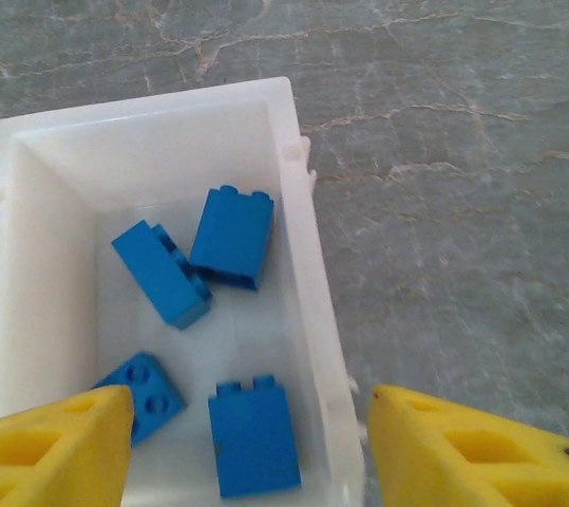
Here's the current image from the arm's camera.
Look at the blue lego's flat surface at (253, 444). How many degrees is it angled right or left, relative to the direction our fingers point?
left by 7°
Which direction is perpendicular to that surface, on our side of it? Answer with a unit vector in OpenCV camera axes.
(-0.02, -0.30, -0.95)
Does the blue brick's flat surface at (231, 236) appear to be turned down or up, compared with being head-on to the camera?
up
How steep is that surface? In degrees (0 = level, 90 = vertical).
2°
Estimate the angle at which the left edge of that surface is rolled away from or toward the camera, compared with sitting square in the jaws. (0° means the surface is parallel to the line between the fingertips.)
away from the camera by 2°
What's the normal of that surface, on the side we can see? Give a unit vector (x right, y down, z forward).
(0.04, -0.30, -0.95)
